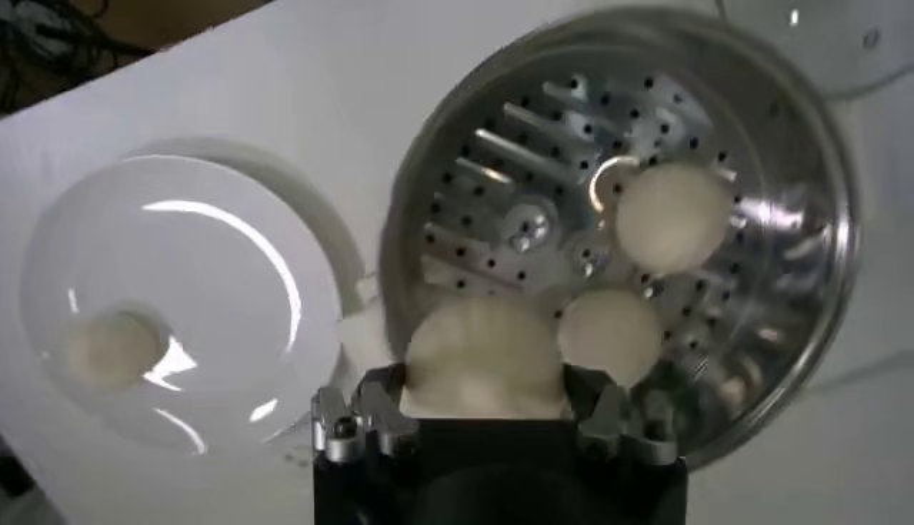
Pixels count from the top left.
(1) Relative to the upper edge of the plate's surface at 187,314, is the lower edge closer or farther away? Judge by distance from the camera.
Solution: Farther away
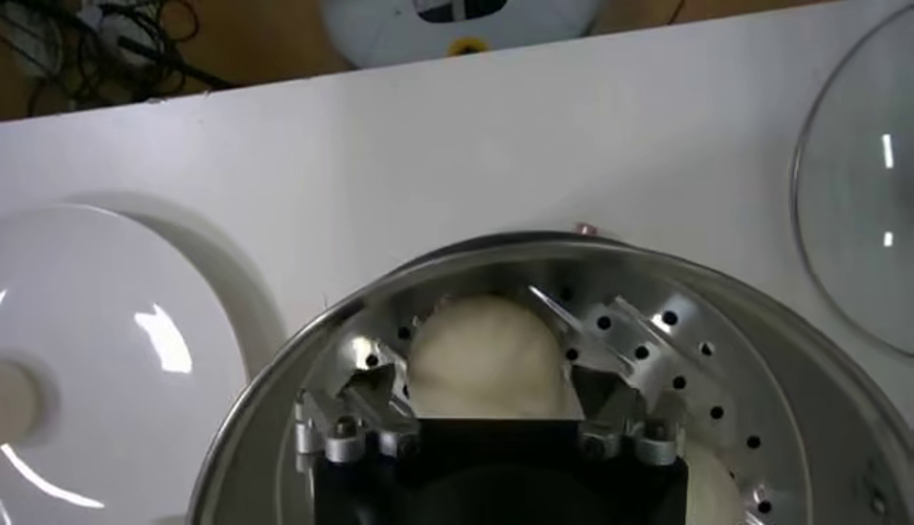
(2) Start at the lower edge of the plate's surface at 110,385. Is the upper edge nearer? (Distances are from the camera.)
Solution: Yes
